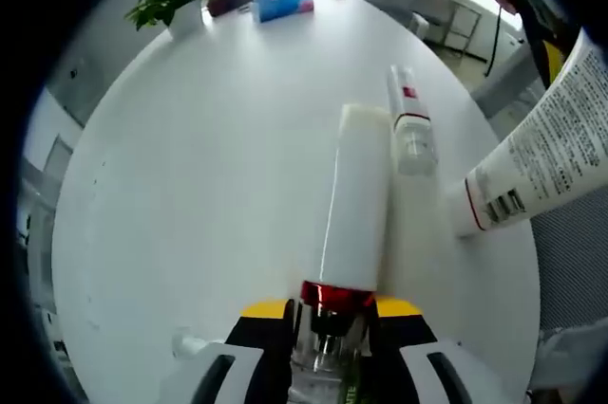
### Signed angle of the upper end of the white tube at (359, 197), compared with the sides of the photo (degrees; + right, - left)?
6

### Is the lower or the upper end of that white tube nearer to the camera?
lower

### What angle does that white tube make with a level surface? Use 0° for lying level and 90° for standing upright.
1°

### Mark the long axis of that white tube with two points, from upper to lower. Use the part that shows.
(366, 106) and (347, 287)

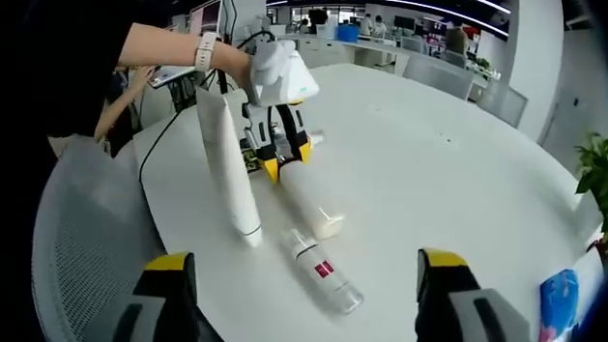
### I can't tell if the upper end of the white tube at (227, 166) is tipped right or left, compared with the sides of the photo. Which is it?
left

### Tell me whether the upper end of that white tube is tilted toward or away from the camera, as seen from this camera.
toward

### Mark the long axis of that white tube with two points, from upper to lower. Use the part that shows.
(206, 86) and (257, 244)

